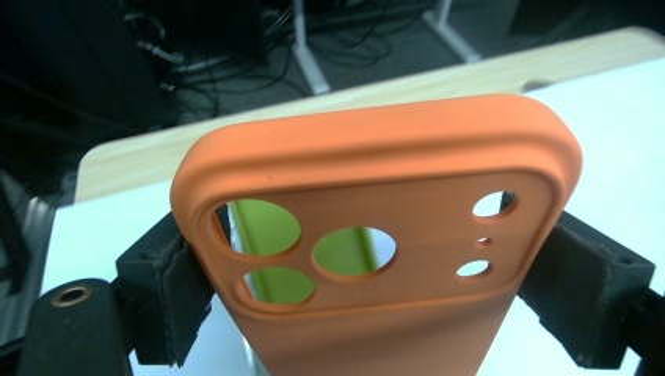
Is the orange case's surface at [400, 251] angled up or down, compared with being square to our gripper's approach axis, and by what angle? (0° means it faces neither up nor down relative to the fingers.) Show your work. Normal (right, down, forward): [0.03, 0.63, -0.78]
Fingers: [0.00, -0.30, 0.95]
Result: down by 22 degrees
